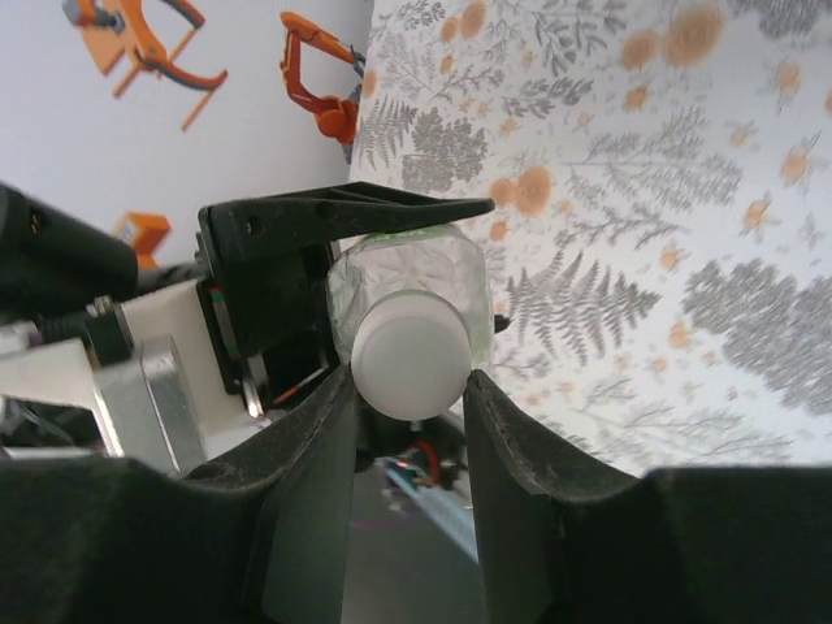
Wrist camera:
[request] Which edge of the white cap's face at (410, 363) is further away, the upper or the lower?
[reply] Lower
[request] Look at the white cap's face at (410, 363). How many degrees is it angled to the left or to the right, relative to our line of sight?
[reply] Right by 1 deg
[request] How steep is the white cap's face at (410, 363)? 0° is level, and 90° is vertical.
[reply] 56 deg
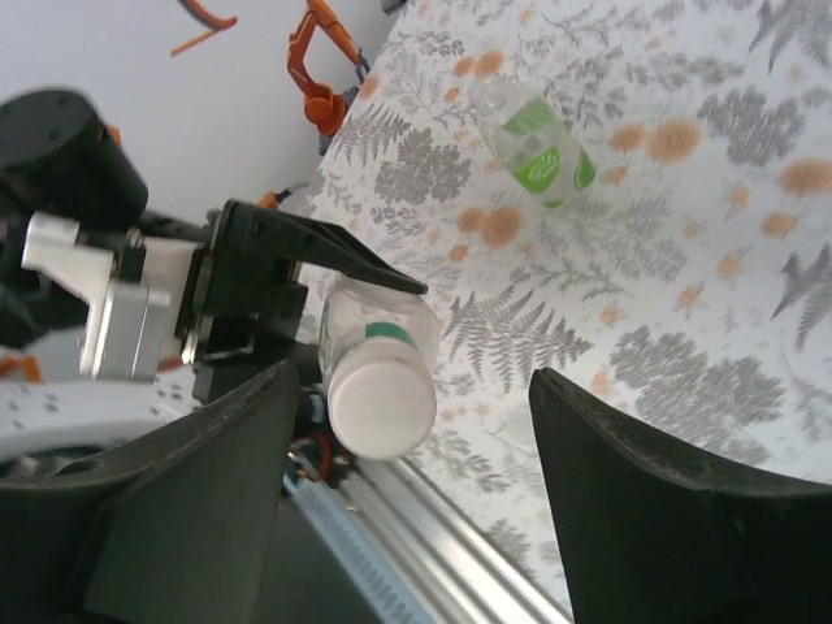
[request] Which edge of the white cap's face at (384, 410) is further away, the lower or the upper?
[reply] Lower
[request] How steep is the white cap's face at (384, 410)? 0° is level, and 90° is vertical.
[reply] 51 deg
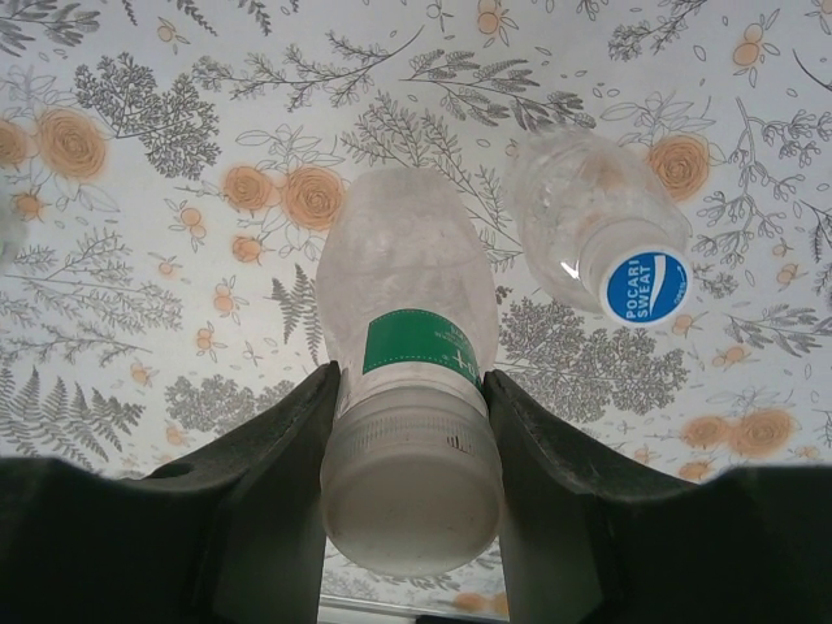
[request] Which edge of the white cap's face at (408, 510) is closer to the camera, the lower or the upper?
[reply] Upper
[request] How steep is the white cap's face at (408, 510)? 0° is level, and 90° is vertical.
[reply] 3 deg
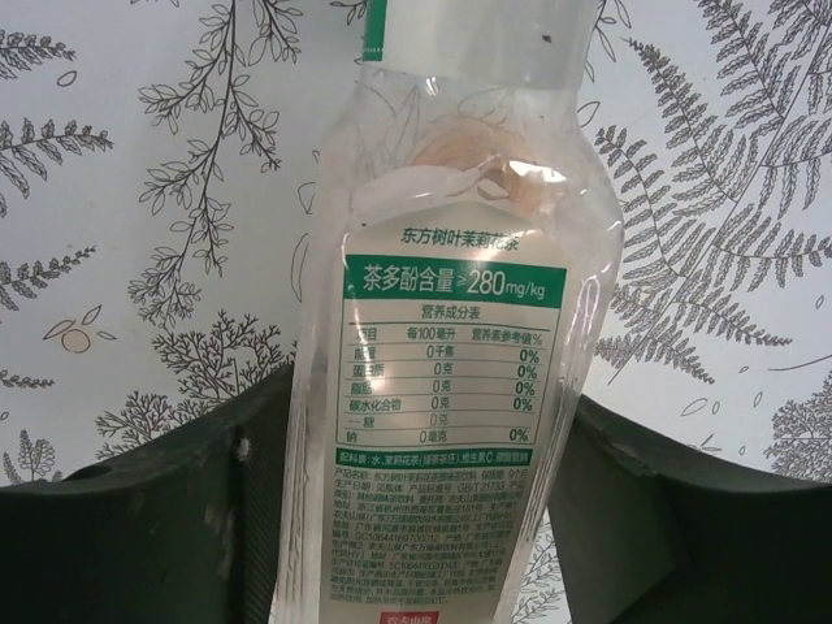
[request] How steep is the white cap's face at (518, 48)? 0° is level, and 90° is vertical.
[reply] 5 deg
